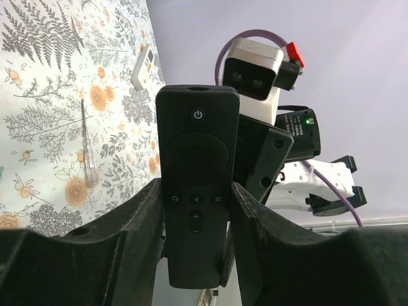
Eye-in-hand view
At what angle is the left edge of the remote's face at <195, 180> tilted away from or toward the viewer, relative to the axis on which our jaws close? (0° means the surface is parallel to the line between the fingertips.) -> 2° toward
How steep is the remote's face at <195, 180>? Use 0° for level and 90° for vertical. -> 80°
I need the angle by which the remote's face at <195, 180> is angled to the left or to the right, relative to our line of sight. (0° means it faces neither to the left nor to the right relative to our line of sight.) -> 1° right
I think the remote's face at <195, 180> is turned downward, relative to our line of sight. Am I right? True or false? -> true
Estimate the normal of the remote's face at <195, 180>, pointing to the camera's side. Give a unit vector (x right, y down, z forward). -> x=0.05, y=0.48, z=-0.87
